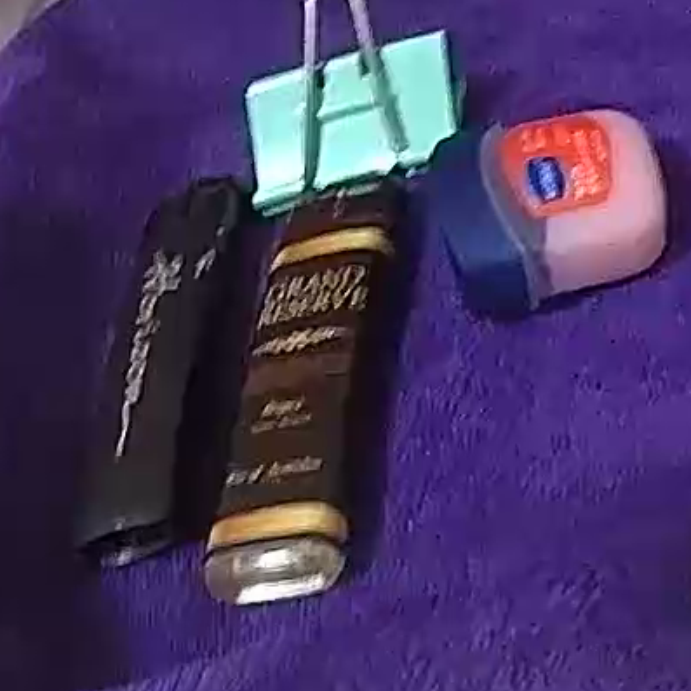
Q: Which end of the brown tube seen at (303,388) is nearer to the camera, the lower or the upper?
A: lower
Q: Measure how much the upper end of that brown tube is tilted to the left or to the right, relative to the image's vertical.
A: 9 degrees right
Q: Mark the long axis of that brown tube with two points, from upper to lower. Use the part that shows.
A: (347,170) and (278,610)
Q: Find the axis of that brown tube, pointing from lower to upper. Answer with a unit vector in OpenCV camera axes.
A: (0.09, -0.75, 0.65)
